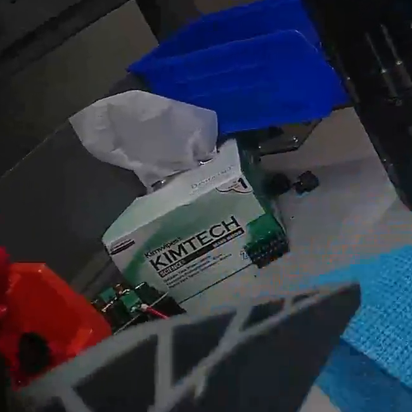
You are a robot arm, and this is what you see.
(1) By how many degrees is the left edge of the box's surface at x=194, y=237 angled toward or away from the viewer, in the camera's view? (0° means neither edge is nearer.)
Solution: Toward by 2°
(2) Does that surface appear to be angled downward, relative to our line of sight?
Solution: Yes
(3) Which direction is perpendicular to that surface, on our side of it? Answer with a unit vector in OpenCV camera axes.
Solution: x=0.04, y=0.43, z=-0.90
